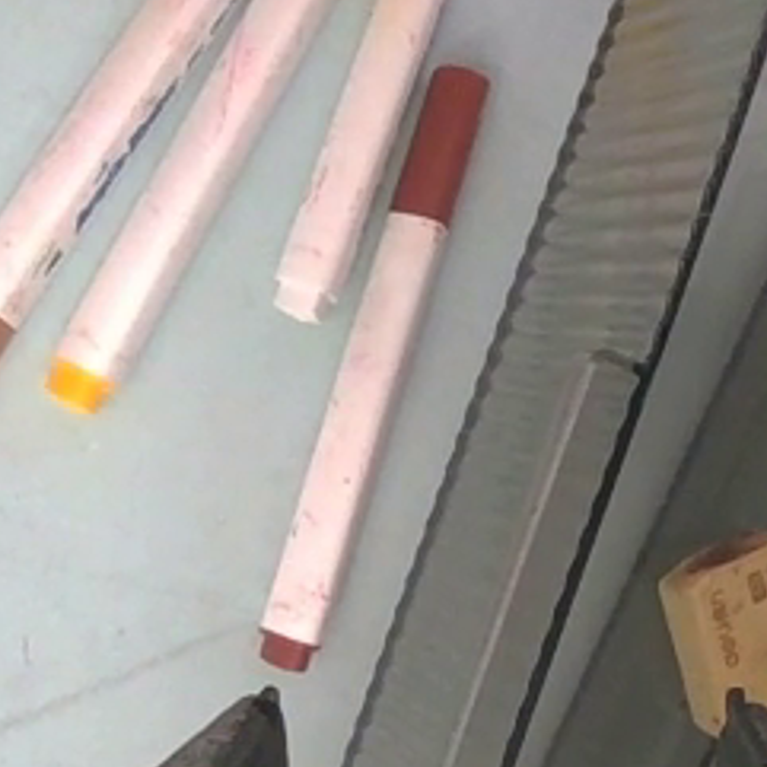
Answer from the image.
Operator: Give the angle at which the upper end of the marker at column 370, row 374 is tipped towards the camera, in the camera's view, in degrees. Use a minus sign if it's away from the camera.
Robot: -3
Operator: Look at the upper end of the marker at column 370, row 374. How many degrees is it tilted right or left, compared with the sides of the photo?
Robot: 17° right
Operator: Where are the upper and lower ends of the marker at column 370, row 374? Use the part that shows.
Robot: column 465, row 68 and column 280, row 669
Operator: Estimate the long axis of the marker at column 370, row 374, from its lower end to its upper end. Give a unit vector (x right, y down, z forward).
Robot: x=0.30, y=-0.95, z=0.04
